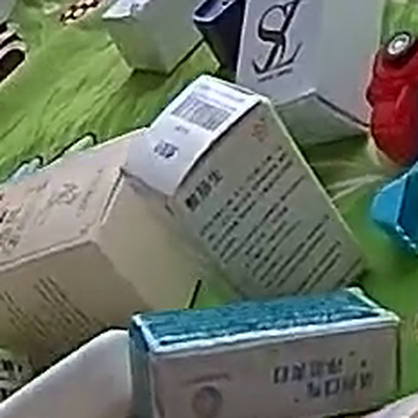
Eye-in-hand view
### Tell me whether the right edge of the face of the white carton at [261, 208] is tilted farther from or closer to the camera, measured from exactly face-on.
farther

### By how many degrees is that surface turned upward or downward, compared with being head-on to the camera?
down by 16 degrees

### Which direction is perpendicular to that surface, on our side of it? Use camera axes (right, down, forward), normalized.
[0.45, 0.24, -0.86]

